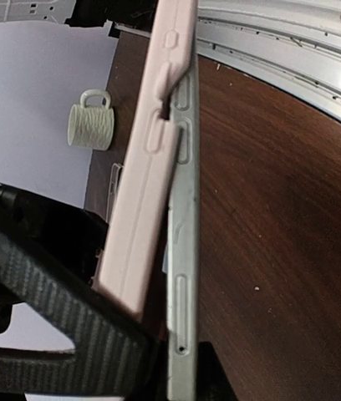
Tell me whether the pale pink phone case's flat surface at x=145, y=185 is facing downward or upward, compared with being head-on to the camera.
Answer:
Up
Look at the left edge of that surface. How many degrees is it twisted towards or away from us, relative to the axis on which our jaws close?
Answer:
5 degrees away
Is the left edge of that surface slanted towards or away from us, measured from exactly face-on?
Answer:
Away
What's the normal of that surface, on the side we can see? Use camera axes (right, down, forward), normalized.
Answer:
x=-0.14, y=-0.16, z=-0.98
